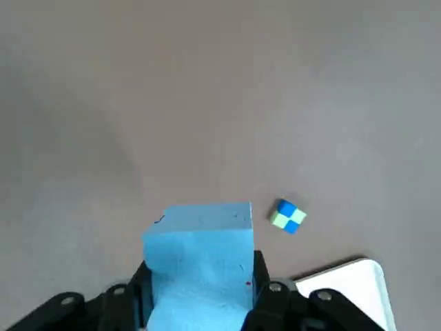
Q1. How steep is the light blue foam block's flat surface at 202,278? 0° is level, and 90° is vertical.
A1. 13°

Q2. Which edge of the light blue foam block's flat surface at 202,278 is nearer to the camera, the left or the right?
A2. The right edge

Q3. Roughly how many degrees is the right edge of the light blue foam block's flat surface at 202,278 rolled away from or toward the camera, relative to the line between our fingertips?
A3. Toward the camera by 6°

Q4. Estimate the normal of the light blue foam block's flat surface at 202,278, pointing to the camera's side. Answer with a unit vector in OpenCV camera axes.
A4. [-0.11, 0.04, -0.99]

